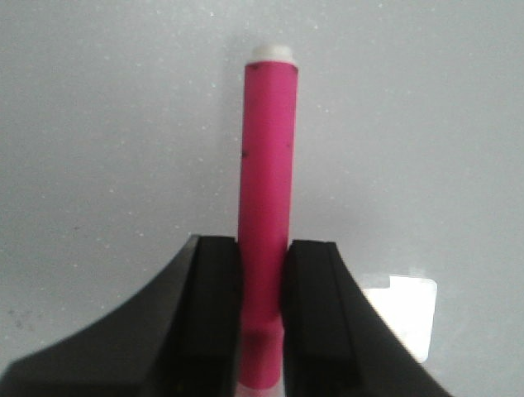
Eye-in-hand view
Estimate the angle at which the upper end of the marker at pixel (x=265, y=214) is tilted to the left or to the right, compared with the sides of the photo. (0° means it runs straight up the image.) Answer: to the right by 3 deg
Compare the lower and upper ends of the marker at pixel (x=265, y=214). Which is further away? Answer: the lower end
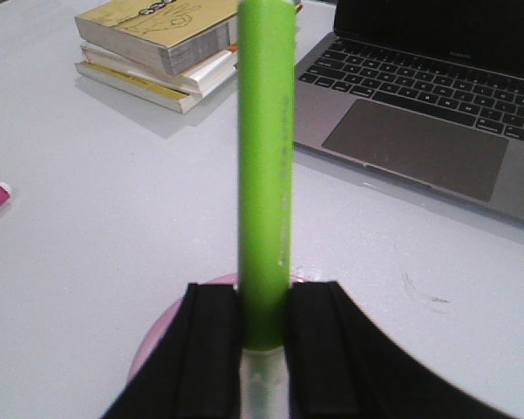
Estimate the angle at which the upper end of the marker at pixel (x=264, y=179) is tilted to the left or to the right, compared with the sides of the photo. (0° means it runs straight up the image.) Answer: 0 deg
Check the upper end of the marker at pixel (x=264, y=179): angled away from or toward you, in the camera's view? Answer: toward me
